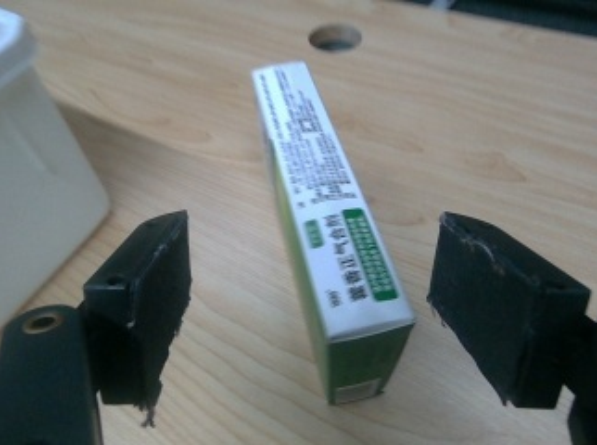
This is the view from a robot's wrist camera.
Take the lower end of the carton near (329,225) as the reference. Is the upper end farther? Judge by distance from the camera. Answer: yes
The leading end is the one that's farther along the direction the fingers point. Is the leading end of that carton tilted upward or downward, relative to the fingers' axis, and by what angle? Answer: up by 38°
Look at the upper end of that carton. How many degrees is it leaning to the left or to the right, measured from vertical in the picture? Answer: left by 17°
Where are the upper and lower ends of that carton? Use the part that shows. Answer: (278,61) and (381,395)
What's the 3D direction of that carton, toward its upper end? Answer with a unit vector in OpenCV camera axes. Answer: [-0.21, -0.81, 0.54]
